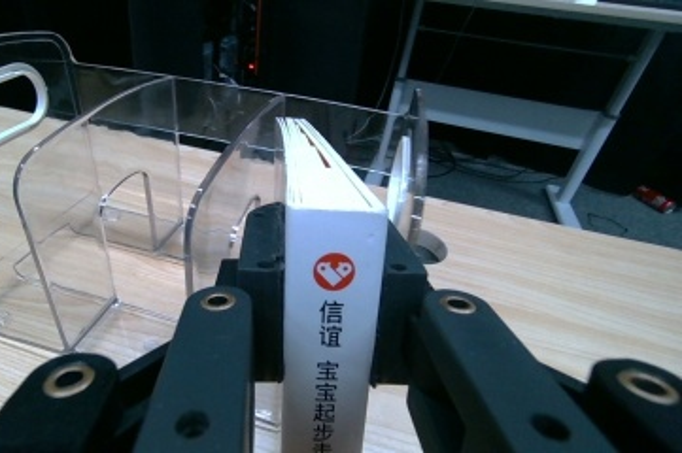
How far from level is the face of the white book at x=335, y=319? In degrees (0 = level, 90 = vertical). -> 74 degrees.
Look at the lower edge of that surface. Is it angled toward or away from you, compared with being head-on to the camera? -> Away.
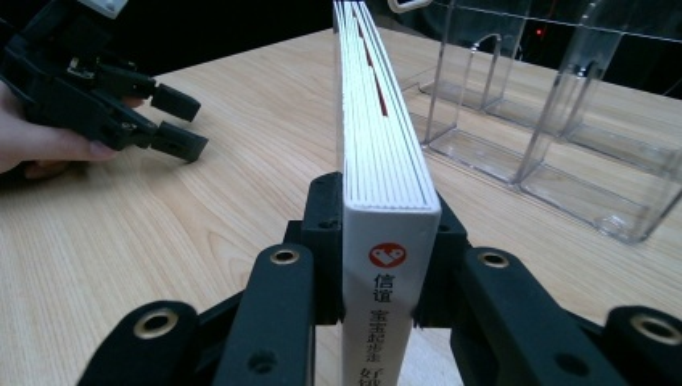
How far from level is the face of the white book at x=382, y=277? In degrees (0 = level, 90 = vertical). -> 83 degrees.
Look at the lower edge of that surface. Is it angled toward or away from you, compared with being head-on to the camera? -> Away.
